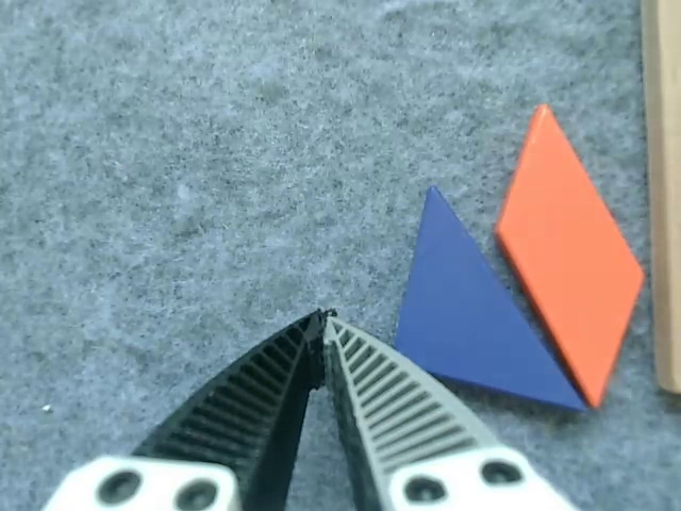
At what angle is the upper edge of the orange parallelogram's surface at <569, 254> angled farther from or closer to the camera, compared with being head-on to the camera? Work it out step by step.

Normal (right, down, forward): x=-0.15, y=-0.06, z=-0.99
Result: farther by 3 degrees

